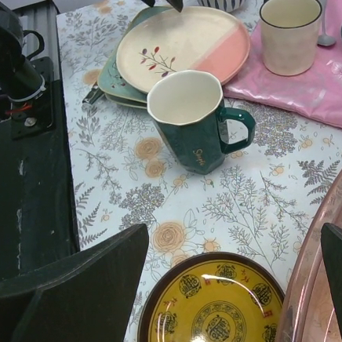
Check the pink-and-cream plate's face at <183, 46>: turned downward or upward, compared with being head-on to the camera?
Up.
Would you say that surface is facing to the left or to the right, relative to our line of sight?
Left.
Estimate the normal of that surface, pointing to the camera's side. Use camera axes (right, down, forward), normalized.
(-0.23, -0.50, -0.83)
